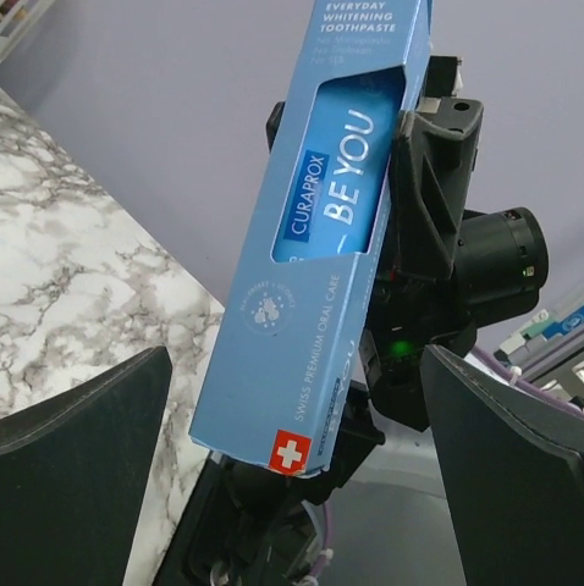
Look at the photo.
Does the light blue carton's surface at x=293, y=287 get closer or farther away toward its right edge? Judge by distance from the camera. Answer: closer
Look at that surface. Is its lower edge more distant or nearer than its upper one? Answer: nearer
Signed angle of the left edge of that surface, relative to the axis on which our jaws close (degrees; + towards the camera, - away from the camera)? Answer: -16
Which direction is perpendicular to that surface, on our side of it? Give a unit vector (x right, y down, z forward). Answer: (-0.31, -0.27, -0.91)
